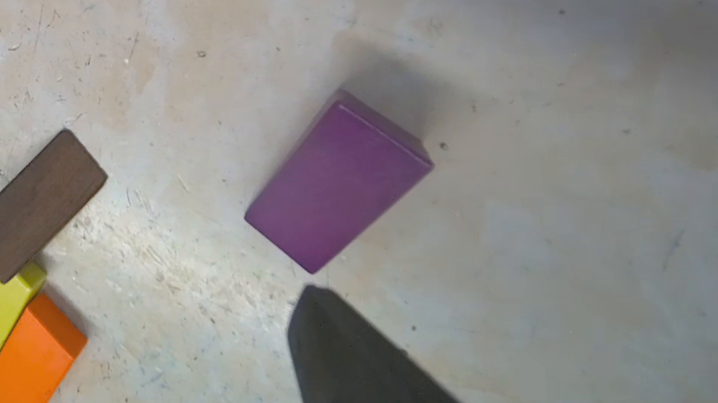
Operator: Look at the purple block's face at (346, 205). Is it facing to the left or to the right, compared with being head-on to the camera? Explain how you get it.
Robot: Normal (right, down, forward): [-0.22, 0.56, -0.80]
Result: left
